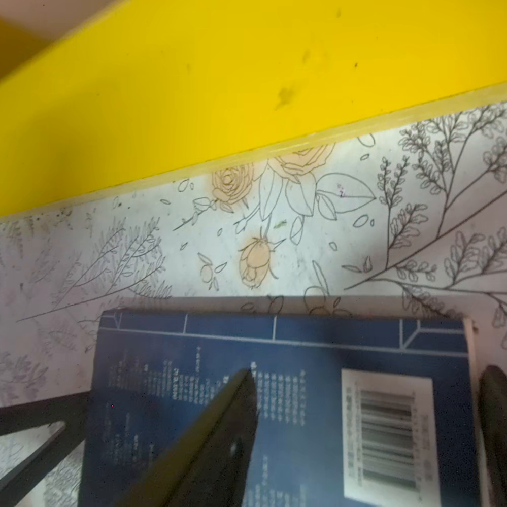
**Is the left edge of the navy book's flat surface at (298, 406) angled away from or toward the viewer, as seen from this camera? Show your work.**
Normal (right, down, forward): x=-0.70, y=-0.04, z=-0.71
Result: away

